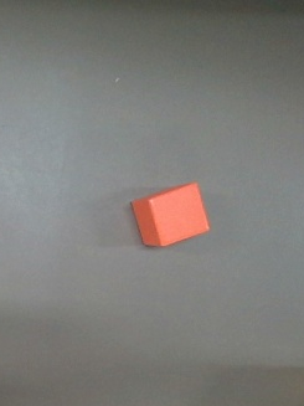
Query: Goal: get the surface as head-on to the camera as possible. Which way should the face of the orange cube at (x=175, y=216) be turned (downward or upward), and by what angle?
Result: Turn it 3° down
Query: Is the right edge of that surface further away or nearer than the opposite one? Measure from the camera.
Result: Further away
